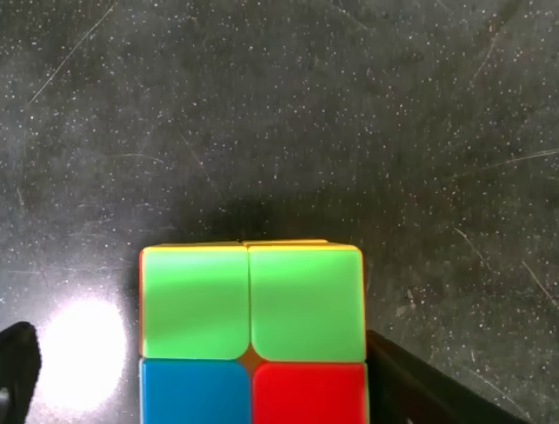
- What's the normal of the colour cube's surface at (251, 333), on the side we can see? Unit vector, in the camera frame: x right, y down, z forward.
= x=0.11, y=-0.05, z=-0.99
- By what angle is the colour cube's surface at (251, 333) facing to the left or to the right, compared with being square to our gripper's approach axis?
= 7° to the left
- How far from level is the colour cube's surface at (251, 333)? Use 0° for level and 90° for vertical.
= 0°
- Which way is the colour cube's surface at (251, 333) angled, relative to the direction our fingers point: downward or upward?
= upward
